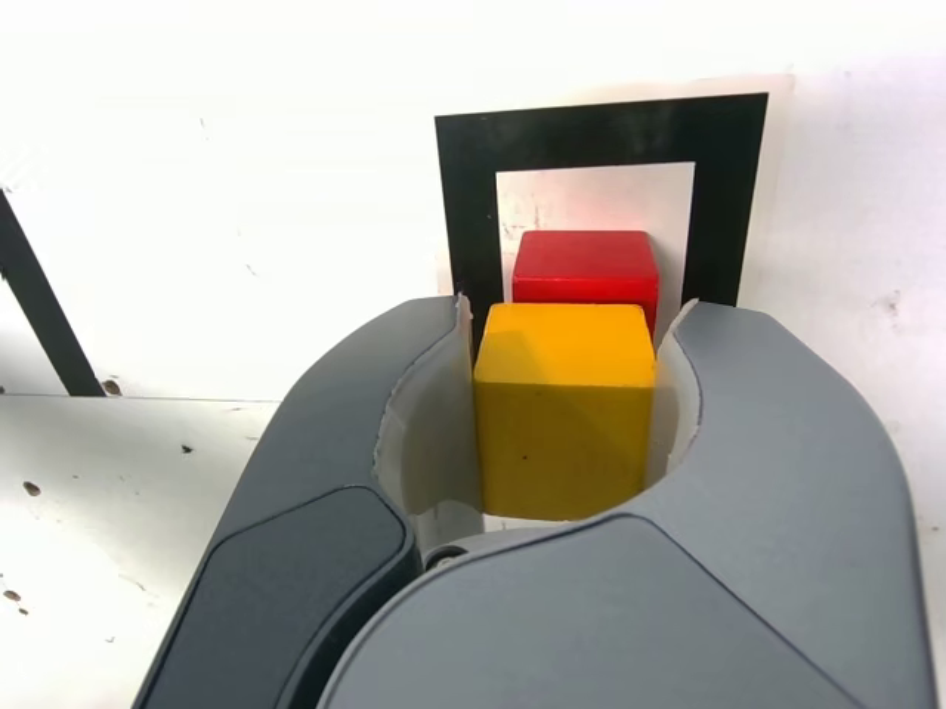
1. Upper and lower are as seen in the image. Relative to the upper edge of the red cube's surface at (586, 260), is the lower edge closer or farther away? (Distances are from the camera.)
closer
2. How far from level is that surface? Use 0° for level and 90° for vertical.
88 degrees
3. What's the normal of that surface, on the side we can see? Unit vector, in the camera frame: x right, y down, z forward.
(-0.07, -0.84, -0.53)
